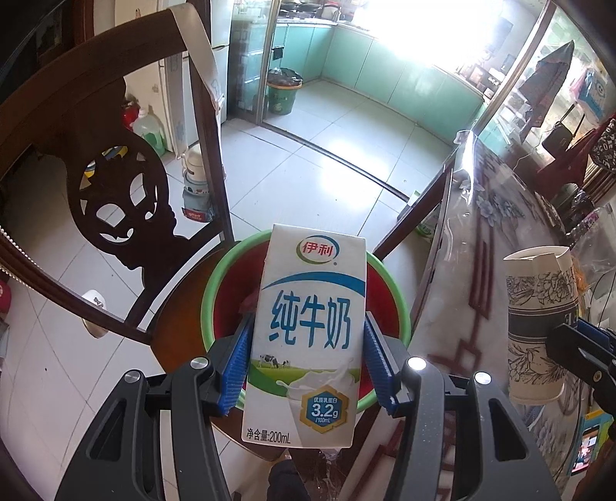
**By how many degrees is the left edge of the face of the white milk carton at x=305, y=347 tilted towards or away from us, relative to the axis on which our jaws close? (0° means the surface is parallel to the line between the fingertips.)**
6 degrees towards

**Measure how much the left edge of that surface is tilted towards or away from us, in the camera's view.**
6 degrees towards

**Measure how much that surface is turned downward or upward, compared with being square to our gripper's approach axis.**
38 degrees up

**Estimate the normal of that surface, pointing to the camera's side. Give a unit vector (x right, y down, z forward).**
[0.12, -0.41, -0.90]

